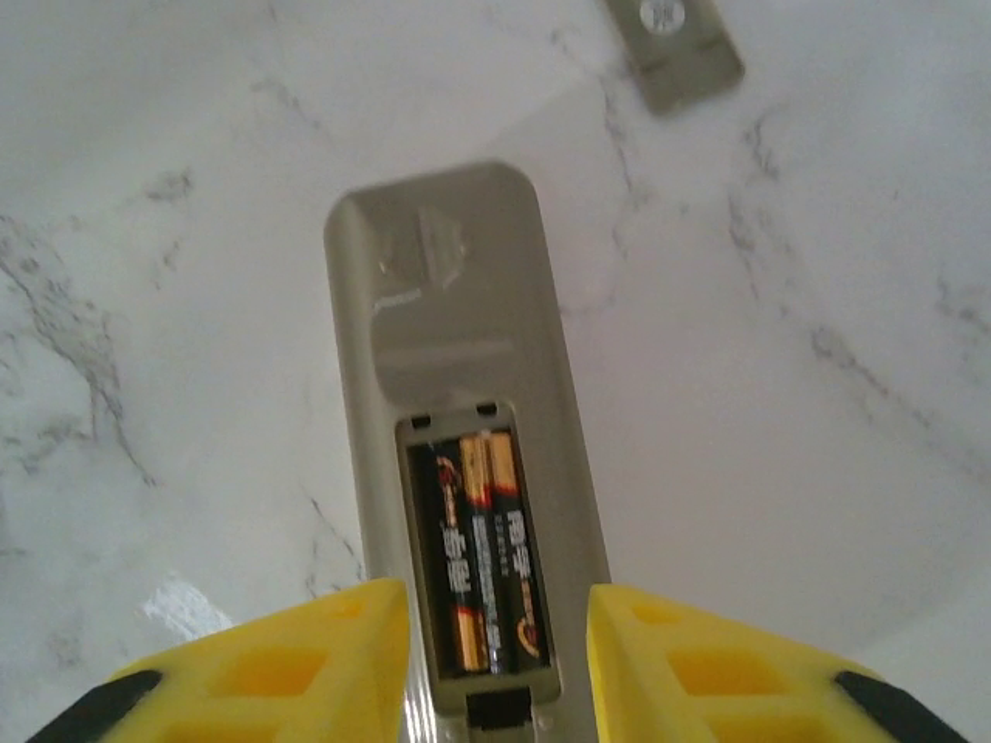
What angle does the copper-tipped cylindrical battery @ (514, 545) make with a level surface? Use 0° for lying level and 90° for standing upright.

4°

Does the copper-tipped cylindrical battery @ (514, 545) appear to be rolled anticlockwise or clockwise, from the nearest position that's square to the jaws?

anticlockwise

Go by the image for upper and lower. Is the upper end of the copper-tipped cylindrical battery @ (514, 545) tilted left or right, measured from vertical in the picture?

left

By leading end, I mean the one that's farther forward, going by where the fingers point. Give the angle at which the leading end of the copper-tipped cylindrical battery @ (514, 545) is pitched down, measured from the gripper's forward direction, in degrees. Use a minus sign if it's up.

-59

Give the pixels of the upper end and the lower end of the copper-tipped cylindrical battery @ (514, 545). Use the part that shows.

(497, 432) and (533, 669)

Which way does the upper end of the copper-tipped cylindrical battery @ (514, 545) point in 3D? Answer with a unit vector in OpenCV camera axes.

[-0.15, -0.98, 0.13]

